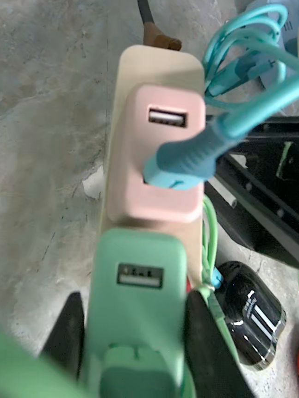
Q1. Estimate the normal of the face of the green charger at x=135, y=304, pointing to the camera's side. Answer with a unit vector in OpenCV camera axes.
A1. [0.15, 0.00, -0.99]

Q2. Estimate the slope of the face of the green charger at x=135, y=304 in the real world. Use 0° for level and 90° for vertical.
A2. 26°.

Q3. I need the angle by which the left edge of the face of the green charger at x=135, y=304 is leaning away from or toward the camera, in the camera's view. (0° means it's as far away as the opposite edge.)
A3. 7° toward.

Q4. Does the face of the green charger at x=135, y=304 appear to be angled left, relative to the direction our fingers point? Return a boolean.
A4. False

